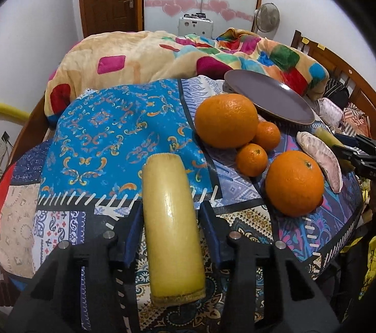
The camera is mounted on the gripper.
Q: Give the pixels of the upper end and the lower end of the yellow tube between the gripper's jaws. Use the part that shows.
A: (164, 153) and (179, 305)
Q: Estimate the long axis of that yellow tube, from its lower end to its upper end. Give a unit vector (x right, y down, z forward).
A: [-0.15, -0.82, 0.56]
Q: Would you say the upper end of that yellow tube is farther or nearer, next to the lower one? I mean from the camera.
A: Farther
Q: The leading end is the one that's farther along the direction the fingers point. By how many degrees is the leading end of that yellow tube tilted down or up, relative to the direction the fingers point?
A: 39° up
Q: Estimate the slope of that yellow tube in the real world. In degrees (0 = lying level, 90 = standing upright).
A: 1°
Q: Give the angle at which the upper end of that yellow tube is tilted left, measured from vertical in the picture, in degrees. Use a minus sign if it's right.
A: 6
